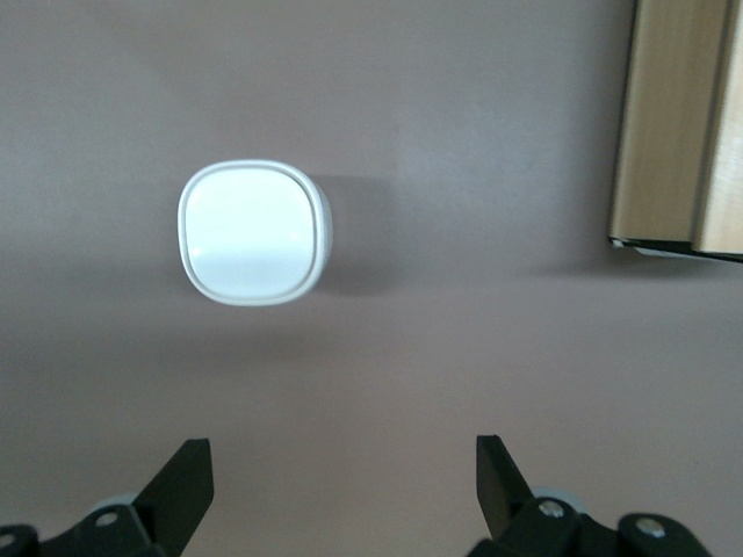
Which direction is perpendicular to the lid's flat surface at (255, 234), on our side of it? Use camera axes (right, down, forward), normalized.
[-0.03, 0.16, -0.99]

